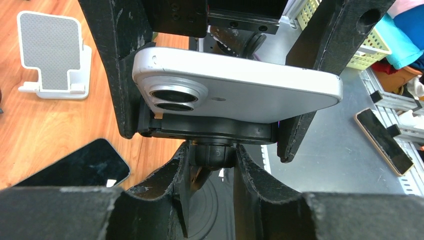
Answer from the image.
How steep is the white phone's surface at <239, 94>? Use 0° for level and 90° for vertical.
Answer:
70 deg
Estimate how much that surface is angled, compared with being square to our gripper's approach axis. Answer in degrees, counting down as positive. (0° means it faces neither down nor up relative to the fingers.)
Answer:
28
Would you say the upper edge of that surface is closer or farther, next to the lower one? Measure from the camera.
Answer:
closer
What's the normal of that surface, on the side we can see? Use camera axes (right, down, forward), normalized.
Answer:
x=-0.08, y=0.98, z=-0.19
